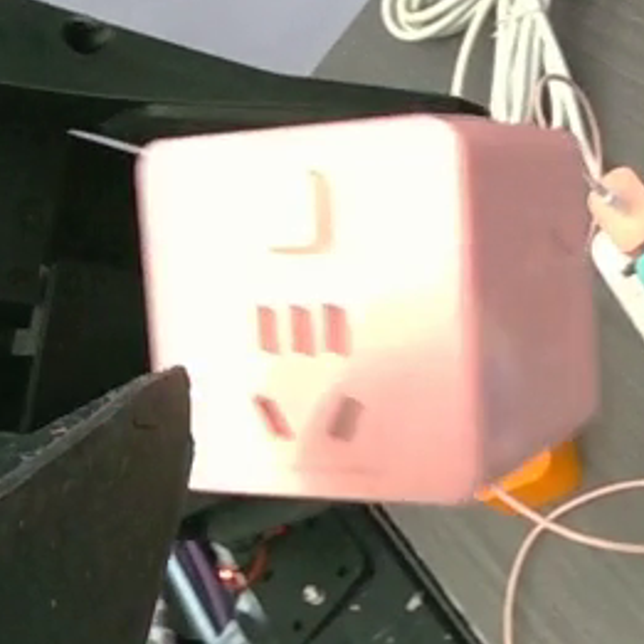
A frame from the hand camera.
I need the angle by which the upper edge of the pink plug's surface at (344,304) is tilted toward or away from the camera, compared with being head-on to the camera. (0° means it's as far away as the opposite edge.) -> 7 deg toward
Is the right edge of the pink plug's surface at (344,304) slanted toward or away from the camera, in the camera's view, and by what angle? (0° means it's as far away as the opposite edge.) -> 31 deg toward
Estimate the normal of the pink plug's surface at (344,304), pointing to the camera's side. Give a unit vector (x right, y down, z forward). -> x=-0.53, y=0.12, z=-0.84
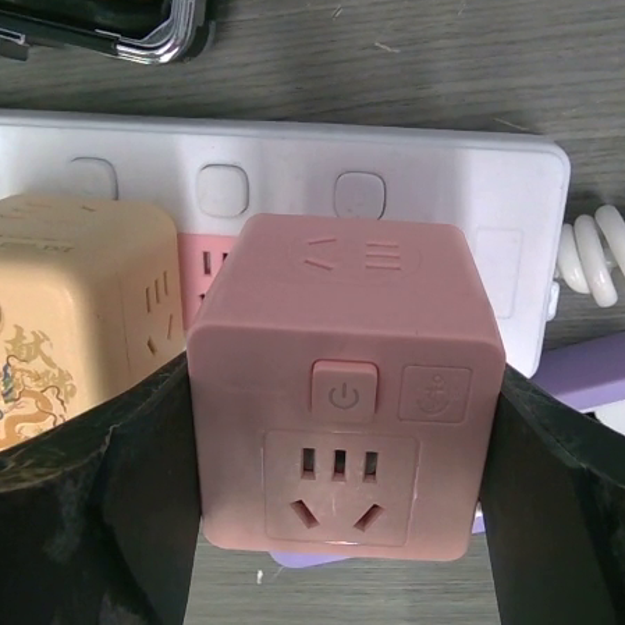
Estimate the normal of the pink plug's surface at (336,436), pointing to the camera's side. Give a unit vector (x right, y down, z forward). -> x=-0.08, y=0.43, z=-0.90
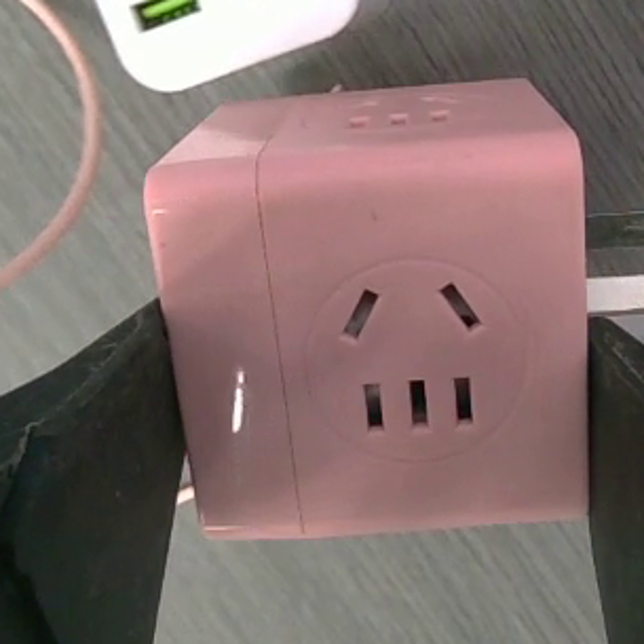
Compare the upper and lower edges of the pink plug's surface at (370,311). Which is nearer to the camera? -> upper
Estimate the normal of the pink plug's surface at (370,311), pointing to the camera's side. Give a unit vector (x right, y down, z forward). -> x=-0.10, y=0.34, z=-0.94
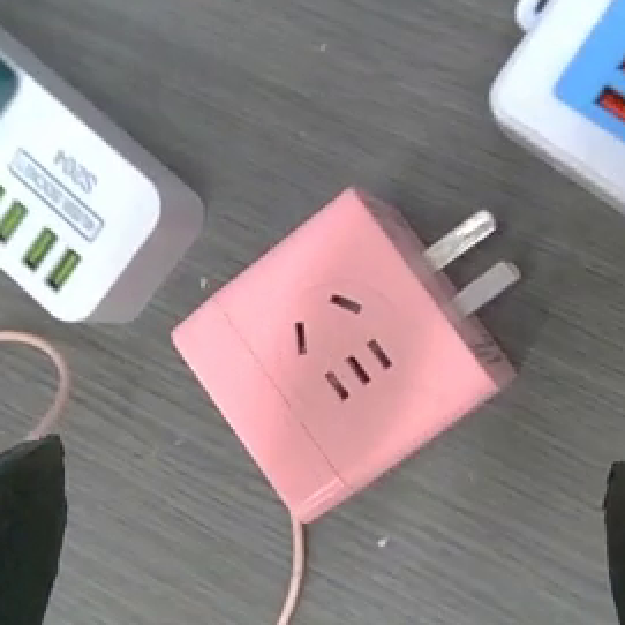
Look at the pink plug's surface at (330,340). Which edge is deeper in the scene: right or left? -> left
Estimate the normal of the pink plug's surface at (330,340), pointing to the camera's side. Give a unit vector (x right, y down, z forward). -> x=-0.29, y=0.00, z=-0.96
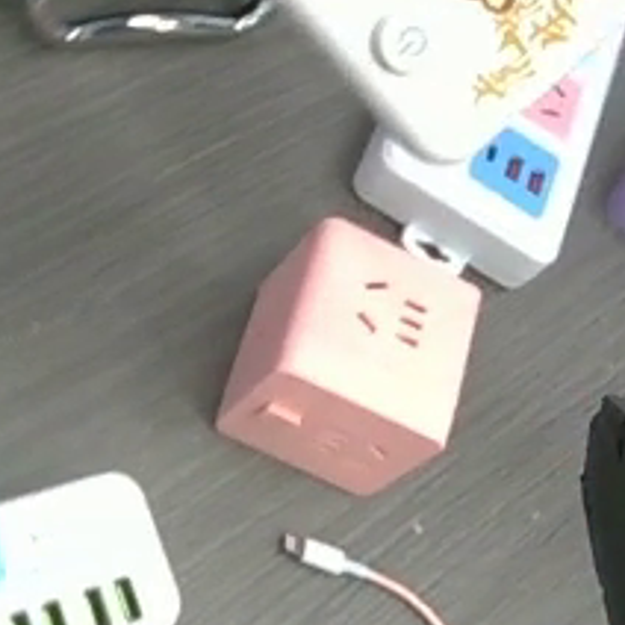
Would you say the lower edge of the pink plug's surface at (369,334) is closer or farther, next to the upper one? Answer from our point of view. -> closer
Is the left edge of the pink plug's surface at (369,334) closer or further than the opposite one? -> closer
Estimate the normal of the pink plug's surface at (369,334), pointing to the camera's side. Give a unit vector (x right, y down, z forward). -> x=0.42, y=-0.38, z=-0.82
